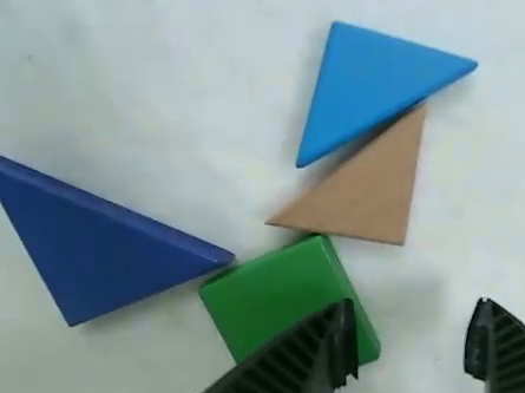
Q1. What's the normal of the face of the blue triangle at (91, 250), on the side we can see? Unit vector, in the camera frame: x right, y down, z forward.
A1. [-0.22, 0.18, -0.96]

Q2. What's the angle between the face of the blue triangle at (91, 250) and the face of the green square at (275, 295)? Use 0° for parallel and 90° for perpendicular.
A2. 3°.

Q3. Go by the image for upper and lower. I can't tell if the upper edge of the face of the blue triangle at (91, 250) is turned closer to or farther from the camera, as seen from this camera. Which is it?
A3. Closer.

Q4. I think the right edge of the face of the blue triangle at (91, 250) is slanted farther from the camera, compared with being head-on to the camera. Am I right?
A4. Nope.

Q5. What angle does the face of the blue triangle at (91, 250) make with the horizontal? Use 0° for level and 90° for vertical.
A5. 7°.

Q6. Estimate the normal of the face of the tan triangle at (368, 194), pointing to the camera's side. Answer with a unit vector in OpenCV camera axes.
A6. [-0.34, 0.18, -0.92]

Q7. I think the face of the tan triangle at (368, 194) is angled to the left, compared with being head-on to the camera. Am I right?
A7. Yep.

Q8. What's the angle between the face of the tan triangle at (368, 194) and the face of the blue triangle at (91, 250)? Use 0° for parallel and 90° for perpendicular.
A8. 7°.

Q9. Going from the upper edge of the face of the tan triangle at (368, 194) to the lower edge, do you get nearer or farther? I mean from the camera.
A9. Farther.

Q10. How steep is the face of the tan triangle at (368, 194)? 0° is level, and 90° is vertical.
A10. 2°.

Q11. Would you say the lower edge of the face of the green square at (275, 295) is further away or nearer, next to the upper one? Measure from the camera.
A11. Further away.

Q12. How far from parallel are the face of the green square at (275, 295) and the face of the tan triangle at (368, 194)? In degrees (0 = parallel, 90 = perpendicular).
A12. 6°.

